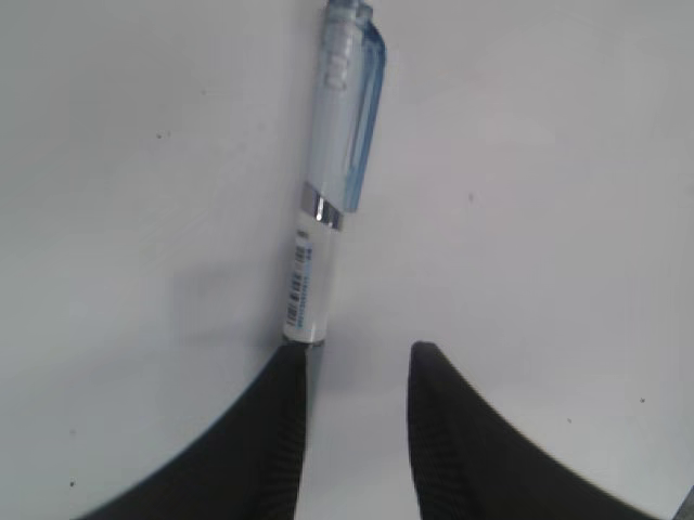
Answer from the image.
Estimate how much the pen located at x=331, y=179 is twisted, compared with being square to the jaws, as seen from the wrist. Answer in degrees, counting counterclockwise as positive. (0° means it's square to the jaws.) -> -11
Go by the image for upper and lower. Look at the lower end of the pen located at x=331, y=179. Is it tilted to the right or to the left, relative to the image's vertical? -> Left.
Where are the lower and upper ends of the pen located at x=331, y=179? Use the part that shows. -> x=298, y=344 and x=366, y=1
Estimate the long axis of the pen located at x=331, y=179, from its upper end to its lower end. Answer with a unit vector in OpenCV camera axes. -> x=-0.20, y=0.95, z=0.24
